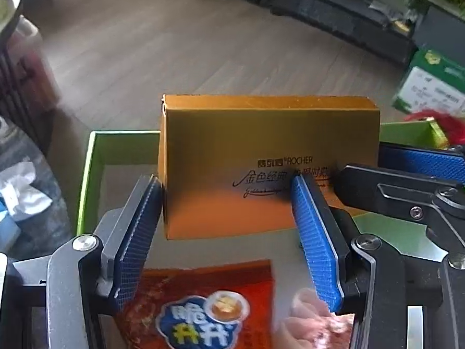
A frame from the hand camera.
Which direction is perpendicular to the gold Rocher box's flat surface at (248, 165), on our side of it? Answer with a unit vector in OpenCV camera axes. (0.28, 0.31, -0.91)
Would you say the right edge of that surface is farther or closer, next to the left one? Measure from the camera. farther
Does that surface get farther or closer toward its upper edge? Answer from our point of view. closer
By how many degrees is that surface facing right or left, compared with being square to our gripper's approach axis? 15° right
